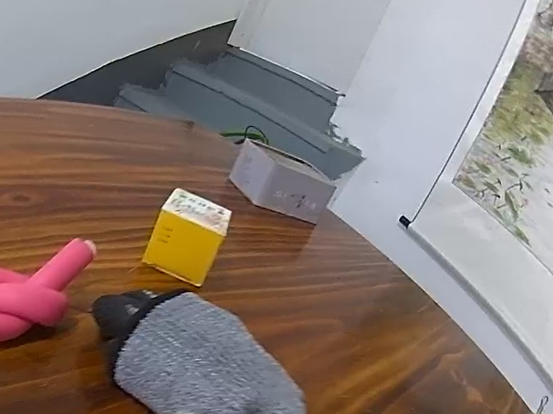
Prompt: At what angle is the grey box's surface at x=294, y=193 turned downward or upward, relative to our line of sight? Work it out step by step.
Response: Normal (right, down, forward): x=0.48, y=0.41, z=-0.78
Result: downward by 27°

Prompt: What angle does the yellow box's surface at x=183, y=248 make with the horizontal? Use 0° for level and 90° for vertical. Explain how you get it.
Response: Normal (right, down, forward): x=0.02, y=0.28, z=-0.96
Up: x=0.45, y=-0.85, z=-0.27
Result: 88°

